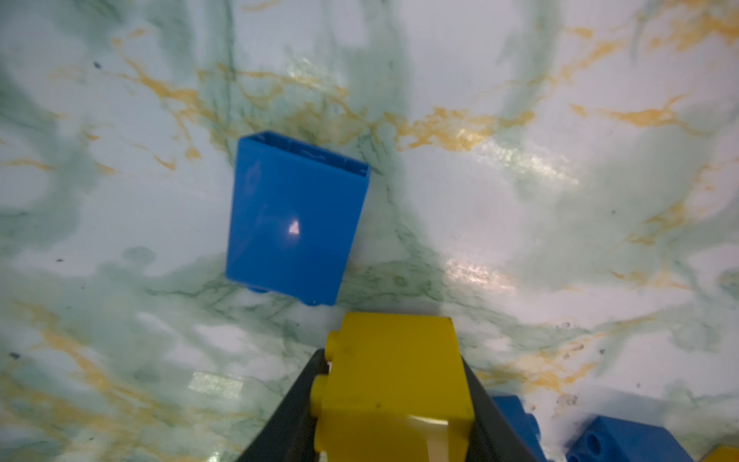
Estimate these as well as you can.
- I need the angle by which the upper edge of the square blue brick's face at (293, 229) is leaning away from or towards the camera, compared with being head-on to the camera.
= 26 degrees towards
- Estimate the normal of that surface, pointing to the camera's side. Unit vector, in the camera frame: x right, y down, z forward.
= (-0.04, 0.43, -0.90)
